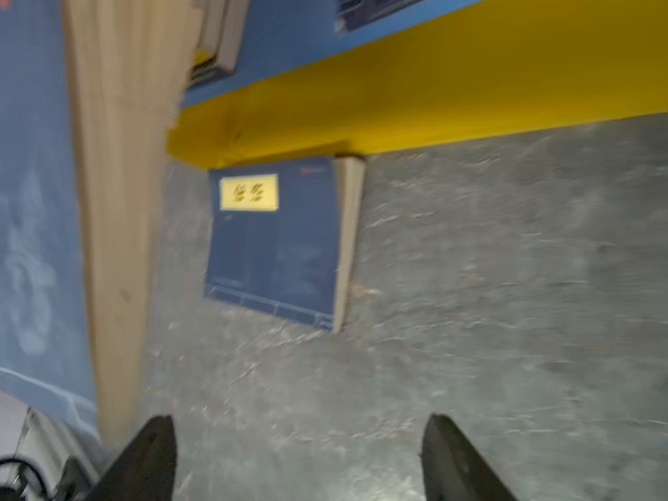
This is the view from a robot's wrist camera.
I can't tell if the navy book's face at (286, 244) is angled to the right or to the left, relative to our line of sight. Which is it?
left
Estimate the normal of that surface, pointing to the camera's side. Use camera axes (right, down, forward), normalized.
(-0.66, -0.06, -0.75)
